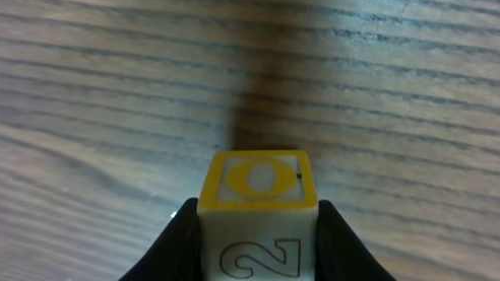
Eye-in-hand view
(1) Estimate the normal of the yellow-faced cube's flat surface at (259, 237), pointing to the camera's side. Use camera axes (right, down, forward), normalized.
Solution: [-0.02, 0.31, -0.95]
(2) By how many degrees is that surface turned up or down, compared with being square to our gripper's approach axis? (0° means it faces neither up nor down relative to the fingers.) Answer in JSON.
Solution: {"direction": "up", "degrees": 14}
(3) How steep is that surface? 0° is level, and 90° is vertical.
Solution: 6 degrees.
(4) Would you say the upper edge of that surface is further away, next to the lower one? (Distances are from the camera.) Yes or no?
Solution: No.
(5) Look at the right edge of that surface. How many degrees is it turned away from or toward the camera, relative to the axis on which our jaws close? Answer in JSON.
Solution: {"direction": "away", "degrees": 2}
